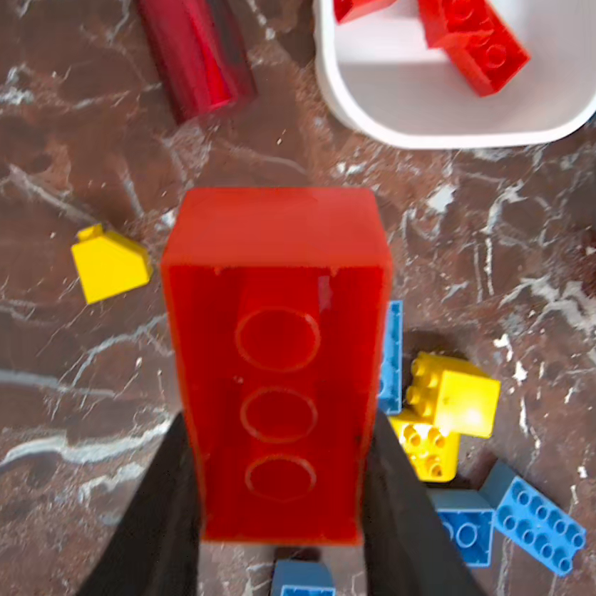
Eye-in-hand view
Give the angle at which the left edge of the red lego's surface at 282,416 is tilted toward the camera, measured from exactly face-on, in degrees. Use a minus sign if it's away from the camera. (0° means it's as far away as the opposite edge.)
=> -3
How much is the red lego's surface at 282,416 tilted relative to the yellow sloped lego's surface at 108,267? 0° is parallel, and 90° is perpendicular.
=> 29 degrees
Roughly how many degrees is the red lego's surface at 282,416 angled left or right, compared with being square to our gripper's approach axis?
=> 3 degrees left
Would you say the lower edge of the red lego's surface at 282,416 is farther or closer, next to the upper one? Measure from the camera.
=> farther
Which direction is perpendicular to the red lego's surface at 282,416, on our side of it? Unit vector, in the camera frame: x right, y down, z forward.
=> (-0.01, 0.63, -0.77)
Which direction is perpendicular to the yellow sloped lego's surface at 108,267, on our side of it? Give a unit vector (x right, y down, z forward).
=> (0.23, 0.23, -0.95)
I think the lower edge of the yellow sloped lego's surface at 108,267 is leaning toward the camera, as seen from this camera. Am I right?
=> no
